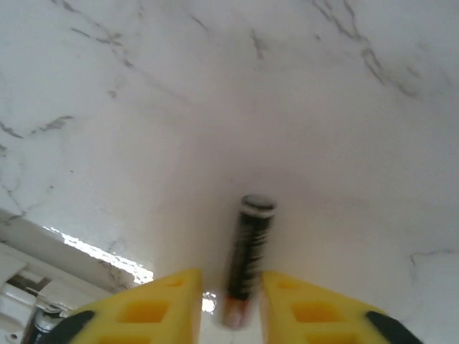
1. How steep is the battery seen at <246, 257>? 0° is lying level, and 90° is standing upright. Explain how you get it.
Ends: upper <259, 194>; lower <232, 328>
Axis, lower to upper (right, down, forward): x=0.16, y=-0.96, z=-0.25
Up: x=-0.03, y=0.21, z=-0.98
Result: 2°
